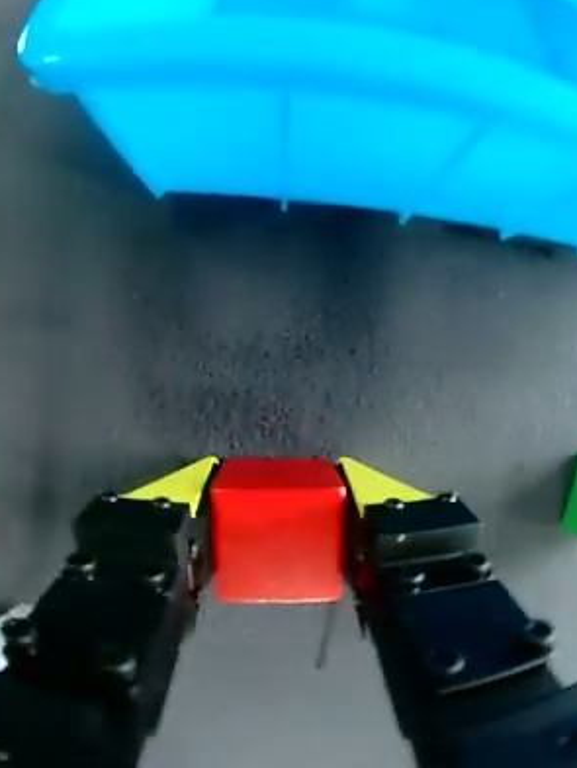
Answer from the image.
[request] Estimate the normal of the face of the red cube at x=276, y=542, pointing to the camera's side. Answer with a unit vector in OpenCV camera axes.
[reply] x=0.00, y=0.06, z=-1.00
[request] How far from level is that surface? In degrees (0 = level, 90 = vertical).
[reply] 3°
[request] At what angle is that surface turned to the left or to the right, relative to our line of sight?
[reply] left by 2°
